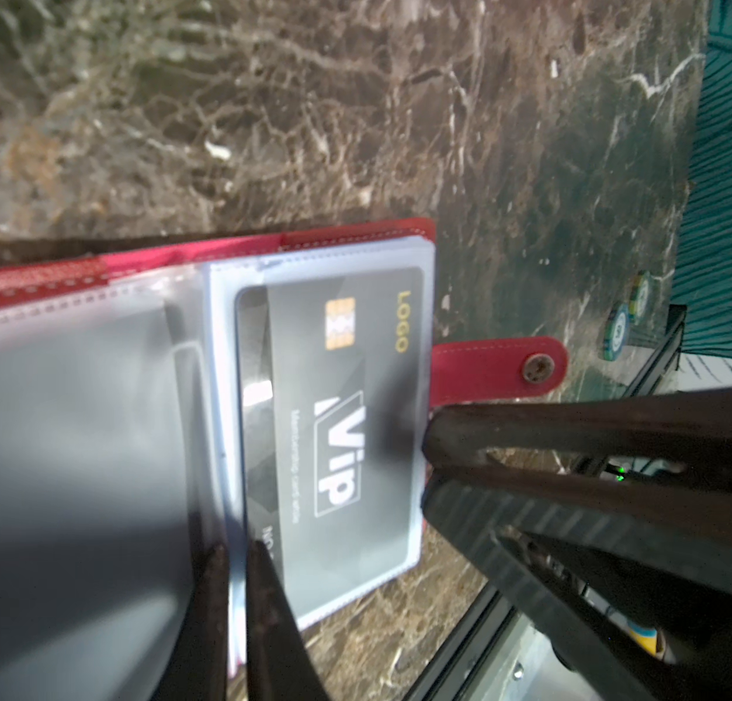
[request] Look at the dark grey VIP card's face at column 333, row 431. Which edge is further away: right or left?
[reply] right
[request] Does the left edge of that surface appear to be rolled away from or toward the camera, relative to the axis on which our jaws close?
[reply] toward
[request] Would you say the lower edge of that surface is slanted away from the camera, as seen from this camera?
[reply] yes
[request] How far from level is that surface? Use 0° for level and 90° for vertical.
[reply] 8°
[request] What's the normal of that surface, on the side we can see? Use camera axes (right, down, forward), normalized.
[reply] [0.70, 0.21, -0.68]
